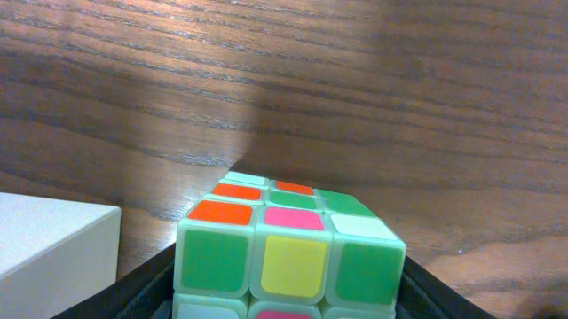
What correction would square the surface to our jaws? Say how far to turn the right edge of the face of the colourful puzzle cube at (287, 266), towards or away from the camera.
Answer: turn it towards the camera by 3 deg
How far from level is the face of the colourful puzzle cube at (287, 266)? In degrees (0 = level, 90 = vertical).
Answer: 1 deg
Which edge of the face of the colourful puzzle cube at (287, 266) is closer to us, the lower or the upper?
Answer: upper
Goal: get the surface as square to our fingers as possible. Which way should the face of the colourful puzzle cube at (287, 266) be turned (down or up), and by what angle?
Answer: turn it down by 18 deg
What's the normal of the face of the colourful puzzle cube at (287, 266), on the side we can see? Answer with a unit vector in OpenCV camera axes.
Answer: [0.06, 0.12, -0.99]
